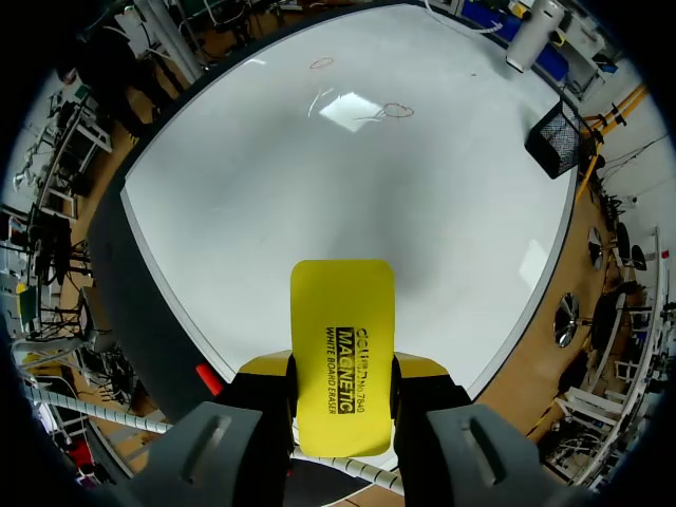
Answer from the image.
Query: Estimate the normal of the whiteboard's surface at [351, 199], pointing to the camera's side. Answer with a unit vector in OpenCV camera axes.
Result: (-0.06, -0.16, -0.99)
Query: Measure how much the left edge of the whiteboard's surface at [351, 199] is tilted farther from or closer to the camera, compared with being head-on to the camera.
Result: 0 degrees
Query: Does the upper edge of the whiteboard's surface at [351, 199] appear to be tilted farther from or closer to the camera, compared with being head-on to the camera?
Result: Farther
